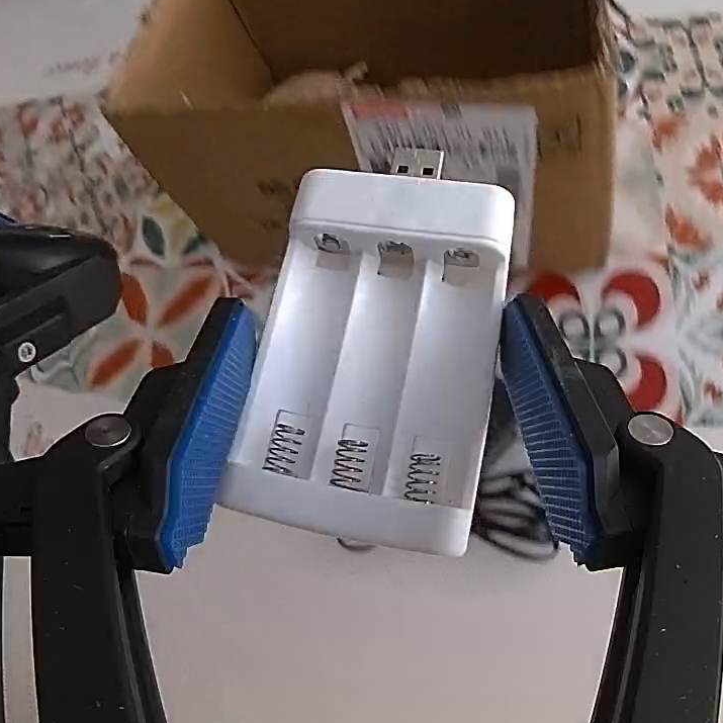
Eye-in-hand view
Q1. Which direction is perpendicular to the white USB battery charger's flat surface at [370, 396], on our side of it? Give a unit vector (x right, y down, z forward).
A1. x=-0.13, y=-0.19, z=-0.97

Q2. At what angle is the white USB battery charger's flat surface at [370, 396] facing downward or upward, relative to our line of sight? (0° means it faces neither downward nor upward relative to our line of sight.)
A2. 8° upward

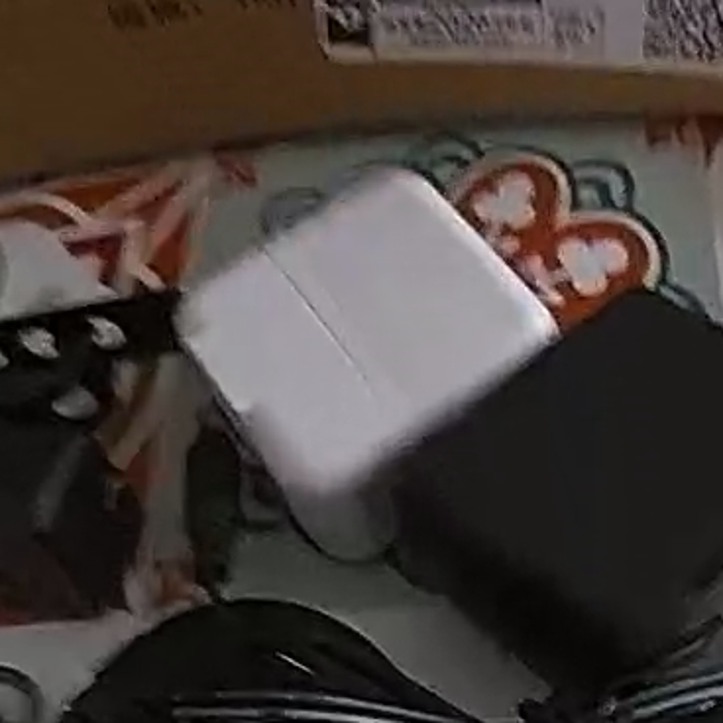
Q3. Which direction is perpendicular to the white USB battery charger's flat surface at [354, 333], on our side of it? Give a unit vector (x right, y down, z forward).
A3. x=-0.21, y=-0.54, z=-0.82

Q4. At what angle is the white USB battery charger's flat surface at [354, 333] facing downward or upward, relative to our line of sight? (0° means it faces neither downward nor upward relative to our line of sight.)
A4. 35° upward

